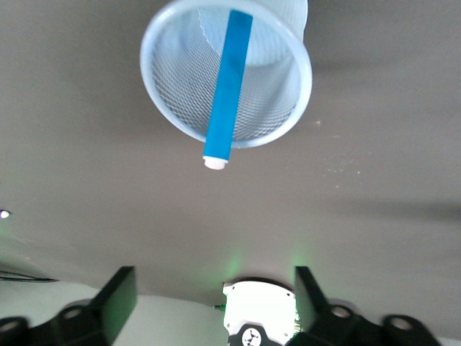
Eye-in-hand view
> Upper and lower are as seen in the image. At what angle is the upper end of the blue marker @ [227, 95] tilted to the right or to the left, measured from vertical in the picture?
10° right
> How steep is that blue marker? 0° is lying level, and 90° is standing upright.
52°
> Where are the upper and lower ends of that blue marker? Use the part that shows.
[242, 12] and [214, 169]
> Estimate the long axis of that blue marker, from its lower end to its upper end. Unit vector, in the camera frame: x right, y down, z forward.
x=0.17, y=-0.98, z=0.03
